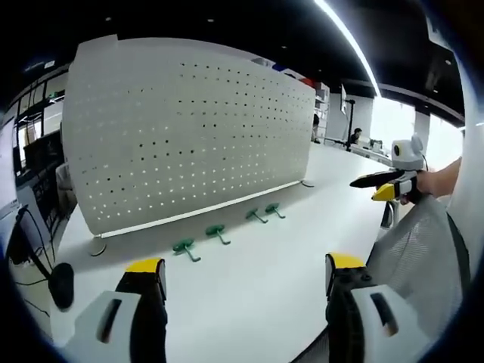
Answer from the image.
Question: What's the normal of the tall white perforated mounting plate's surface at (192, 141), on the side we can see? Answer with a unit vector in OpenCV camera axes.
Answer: x=0.58, y=0.35, z=-0.74

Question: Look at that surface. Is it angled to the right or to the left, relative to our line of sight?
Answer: right

